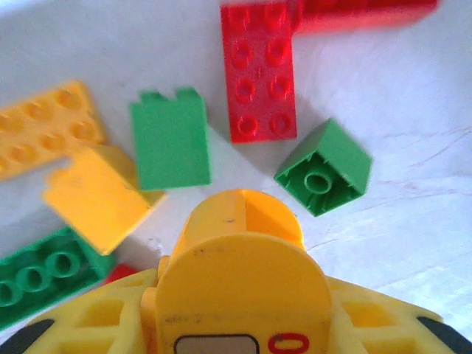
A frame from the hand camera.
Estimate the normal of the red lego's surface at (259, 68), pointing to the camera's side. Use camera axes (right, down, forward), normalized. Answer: (0.05, 0.14, -0.99)
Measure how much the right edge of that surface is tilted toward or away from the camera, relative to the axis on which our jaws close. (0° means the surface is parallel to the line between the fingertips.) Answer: 2 degrees away from the camera
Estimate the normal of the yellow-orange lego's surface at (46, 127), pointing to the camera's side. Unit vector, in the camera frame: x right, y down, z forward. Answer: (0.11, 0.14, -0.98)
